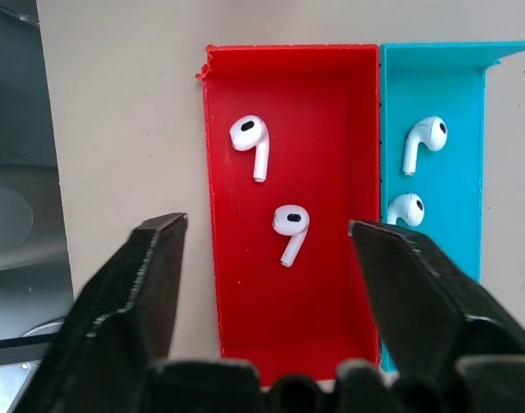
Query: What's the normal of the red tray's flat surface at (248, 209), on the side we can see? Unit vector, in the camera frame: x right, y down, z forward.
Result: [0.14, 0.10, -0.98]
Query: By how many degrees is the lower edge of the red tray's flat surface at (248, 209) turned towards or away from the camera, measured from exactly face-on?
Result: away by 6 deg
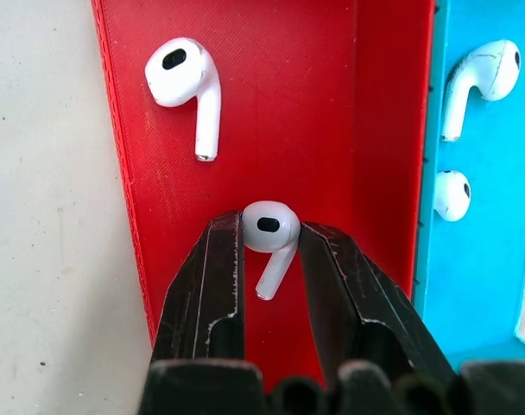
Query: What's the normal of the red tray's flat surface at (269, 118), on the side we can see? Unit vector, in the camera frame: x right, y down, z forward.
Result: [0.24, 0.26, -0.93]
